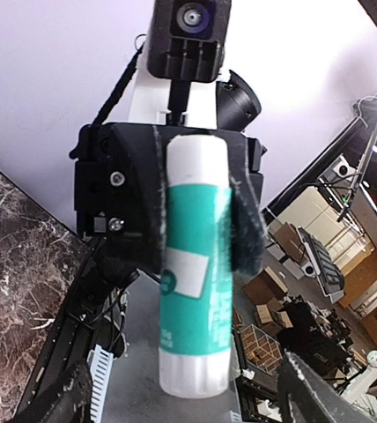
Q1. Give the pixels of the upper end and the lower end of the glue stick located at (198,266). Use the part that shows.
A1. (196,135) and (197,398)

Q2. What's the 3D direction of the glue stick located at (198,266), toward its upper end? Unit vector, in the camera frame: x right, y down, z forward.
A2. x=-0.01, y=-0.99, z=0.14

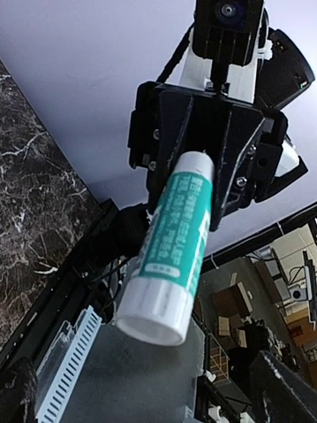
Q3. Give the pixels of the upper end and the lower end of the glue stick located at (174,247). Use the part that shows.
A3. (196,151) and (148,342)

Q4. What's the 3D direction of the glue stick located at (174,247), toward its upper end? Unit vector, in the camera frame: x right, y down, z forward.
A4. x=0.23, y=-0.77, z=0.59

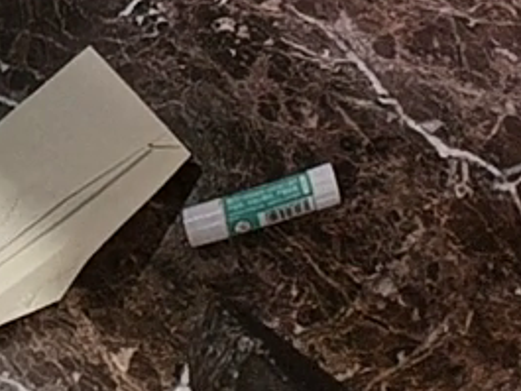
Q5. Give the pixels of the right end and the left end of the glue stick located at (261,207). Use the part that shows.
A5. (337,183) and (184,228)

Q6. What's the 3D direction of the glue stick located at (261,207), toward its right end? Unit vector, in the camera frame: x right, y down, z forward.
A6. x=0.97, y=-0.26, z=-0.04

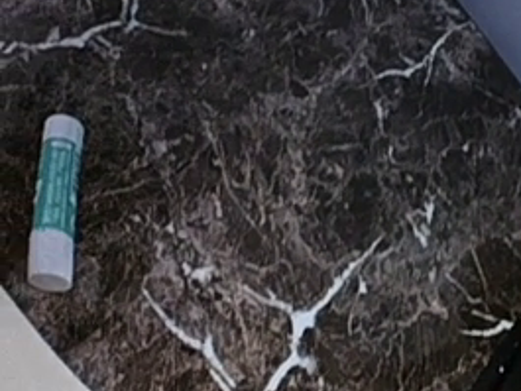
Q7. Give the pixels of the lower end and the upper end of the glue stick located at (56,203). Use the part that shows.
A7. (52,290) and (65,116)

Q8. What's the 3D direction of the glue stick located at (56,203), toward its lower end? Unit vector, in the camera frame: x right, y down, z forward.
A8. x=0.06, y=0.89, z=-0.46

